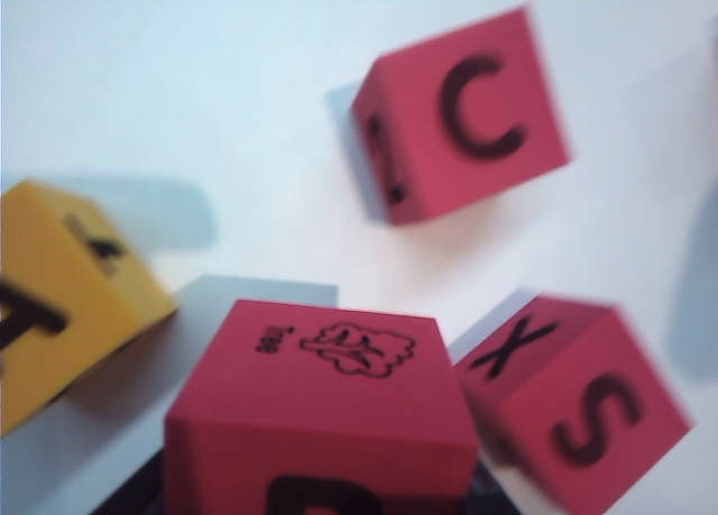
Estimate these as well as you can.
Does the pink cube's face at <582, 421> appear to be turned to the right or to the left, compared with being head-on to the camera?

right

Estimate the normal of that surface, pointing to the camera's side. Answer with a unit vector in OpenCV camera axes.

(0.15, 0.03, -0.99)

